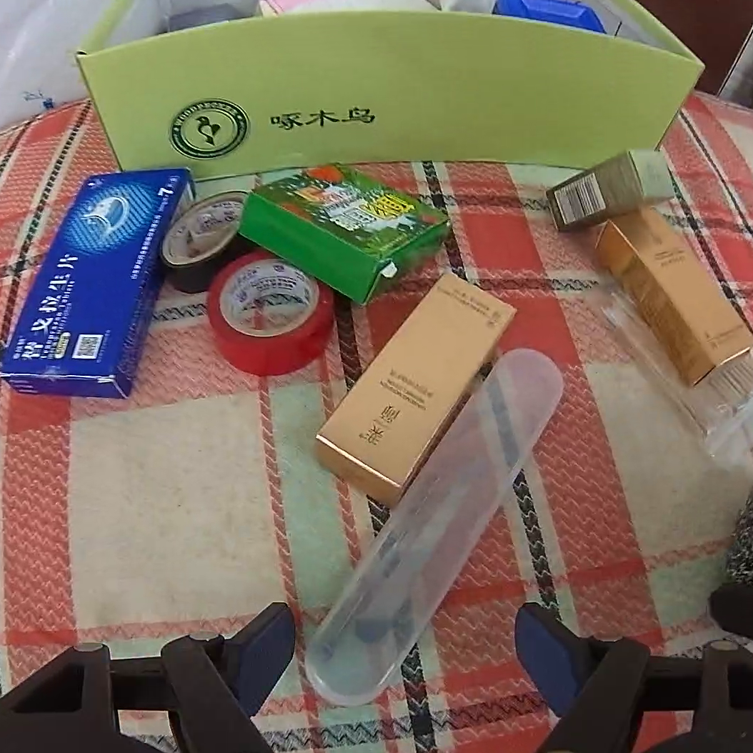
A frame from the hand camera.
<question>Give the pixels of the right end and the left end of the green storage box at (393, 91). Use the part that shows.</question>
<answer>(699, 123) and (90, 143)</answer>
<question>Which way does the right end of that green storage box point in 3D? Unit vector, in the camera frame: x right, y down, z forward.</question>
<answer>[0.99, -0.12, 0.09]</answer>
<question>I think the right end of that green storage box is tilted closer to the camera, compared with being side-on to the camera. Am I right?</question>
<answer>nope</answer>
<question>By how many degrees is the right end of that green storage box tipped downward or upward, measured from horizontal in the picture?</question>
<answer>upward by 2°</answer>
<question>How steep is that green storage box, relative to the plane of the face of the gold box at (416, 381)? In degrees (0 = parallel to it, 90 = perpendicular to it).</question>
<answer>2°</answer>
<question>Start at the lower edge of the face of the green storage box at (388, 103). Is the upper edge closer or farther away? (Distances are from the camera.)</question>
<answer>closer</answer>
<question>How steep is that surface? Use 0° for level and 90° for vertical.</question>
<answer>88°</answer>
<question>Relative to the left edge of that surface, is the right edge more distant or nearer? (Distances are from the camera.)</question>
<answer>more distant</answer>
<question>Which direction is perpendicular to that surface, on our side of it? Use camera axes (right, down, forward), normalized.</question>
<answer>[0.15, 0.89, -0.42]</answer>
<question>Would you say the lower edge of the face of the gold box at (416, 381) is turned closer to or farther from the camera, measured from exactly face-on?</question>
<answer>closer to the camera</answer>
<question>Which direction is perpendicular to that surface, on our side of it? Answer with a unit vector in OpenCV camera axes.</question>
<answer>[0.06, -0.47, -0.88]</answer>
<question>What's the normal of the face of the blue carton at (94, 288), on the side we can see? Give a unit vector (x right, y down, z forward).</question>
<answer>[0.07, -0.45, -0.89]</answer>
